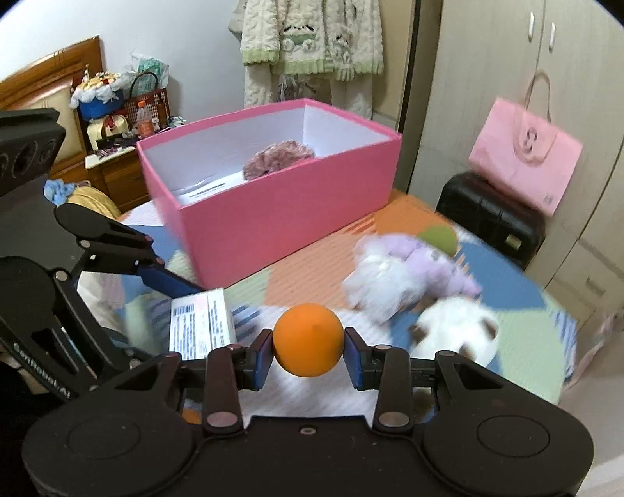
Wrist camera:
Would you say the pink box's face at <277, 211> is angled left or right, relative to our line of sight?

right

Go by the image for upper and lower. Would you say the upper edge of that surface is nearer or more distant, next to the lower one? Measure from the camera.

nearer

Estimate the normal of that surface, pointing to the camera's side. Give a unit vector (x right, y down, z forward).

[0.63, 0.55, -0.54]

